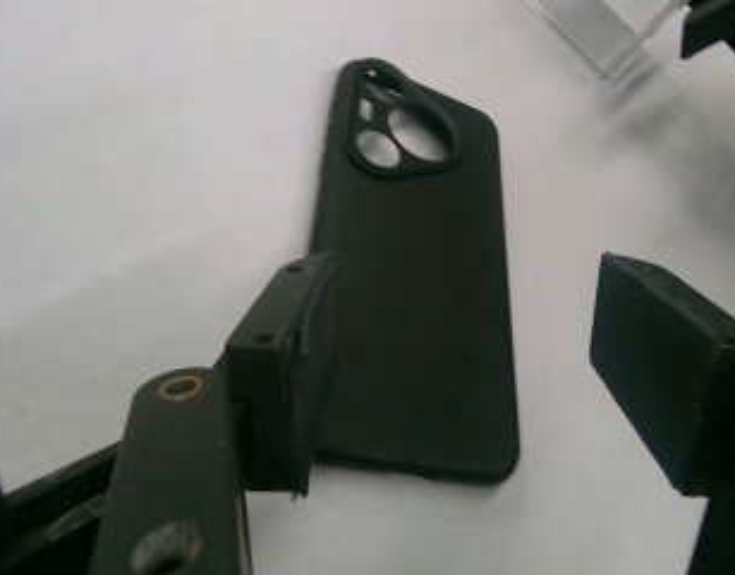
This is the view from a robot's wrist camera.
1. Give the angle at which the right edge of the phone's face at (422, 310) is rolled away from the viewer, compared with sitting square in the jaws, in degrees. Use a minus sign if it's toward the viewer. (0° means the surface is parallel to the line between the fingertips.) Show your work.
Normal (right, down, forward): [0.38, -0.43, -0.82]
Line between the fingertips: [1.00, 0.00, -0.09]
Result: 27
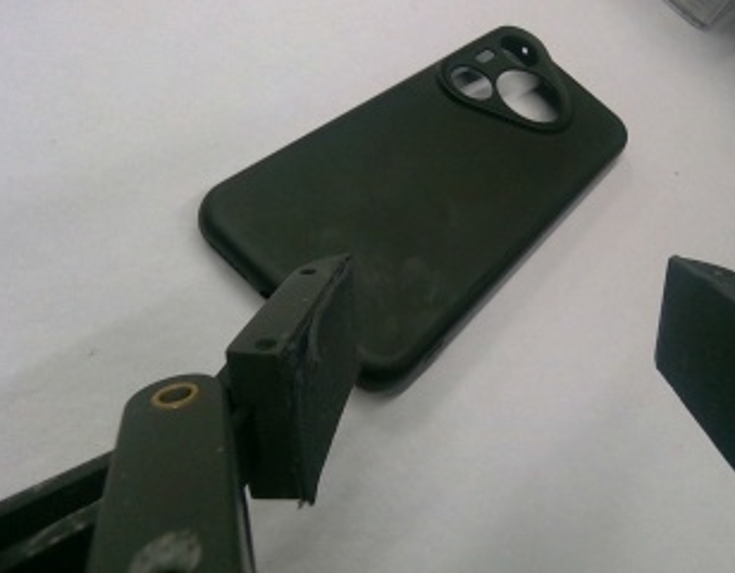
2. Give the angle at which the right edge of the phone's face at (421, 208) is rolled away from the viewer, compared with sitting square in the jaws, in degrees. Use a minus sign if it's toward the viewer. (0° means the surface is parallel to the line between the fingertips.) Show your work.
Normal (right, down, forward): [0.17, -0.45, -0.88]
Line between the fingertips: [0.99, 0.00, -0.17]
Result: 18
